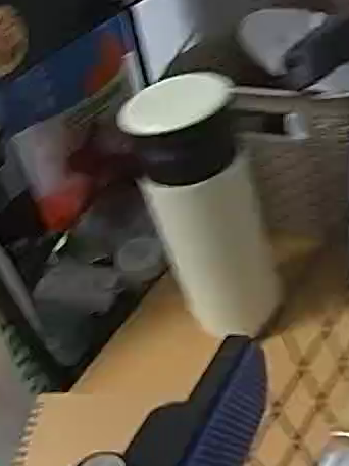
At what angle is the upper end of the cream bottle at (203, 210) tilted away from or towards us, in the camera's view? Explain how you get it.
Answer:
Ends: upper (169, 77); lower (244, 341)
Axis, lower to upper (right, down, forward): [-0.26, -0.78, -0.57]
Result: 36 deg towards us
